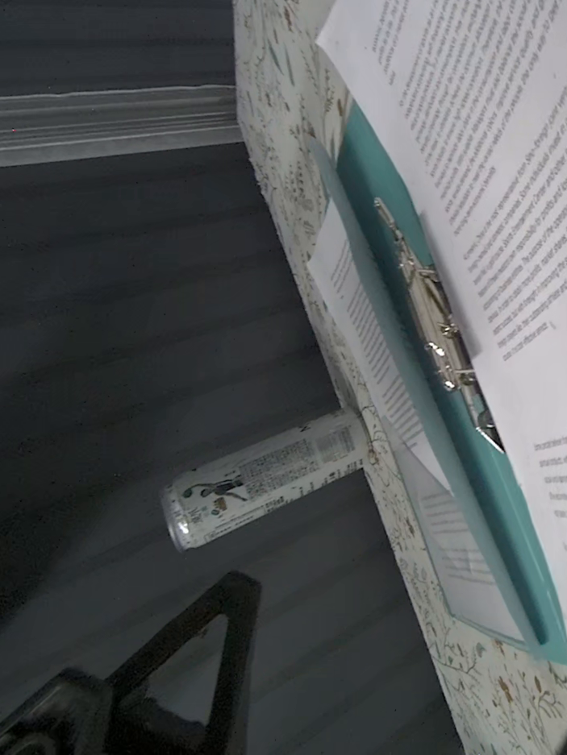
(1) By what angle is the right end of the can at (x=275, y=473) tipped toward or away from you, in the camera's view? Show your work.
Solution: Ends: right (x=364, y=430); left (x=166, y=525)
Axis, left to right (right, down, forward): (0.93, -0.35, 0.11)
Result: 3° away from me
